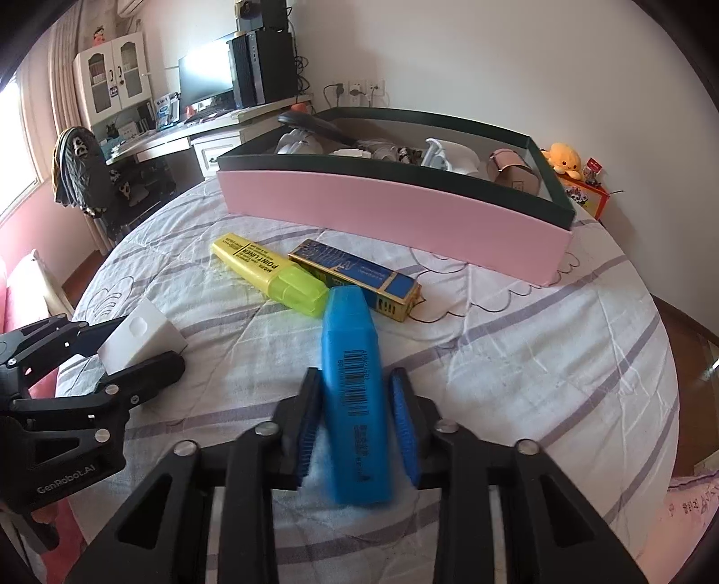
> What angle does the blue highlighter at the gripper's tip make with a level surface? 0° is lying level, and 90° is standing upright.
10 degrees
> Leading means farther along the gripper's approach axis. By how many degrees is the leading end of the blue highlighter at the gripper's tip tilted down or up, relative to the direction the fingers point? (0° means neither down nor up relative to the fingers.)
44 degrees up
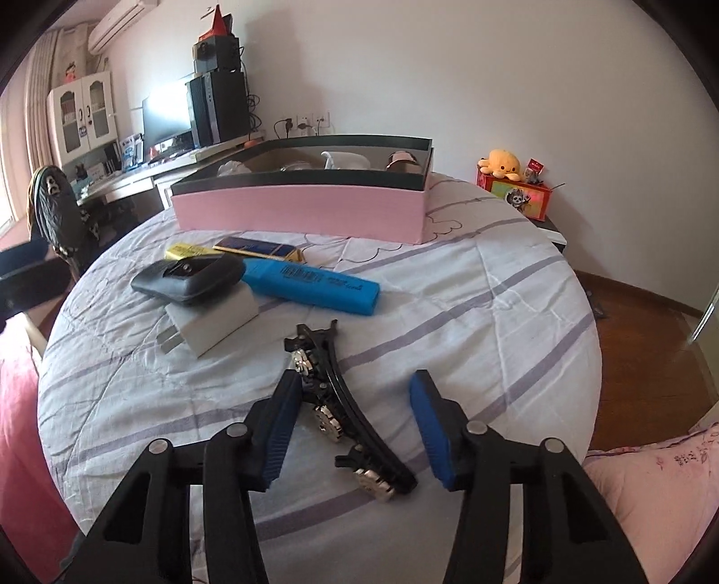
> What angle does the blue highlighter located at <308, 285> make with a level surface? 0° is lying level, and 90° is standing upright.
2 degrees
